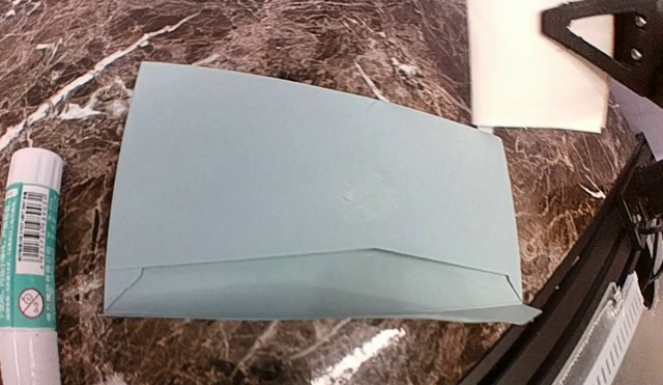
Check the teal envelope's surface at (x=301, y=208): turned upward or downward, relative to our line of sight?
upward
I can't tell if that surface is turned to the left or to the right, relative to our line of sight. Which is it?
to the right
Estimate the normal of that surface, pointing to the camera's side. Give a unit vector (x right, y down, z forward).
[0.37, -0.36, -0.86]
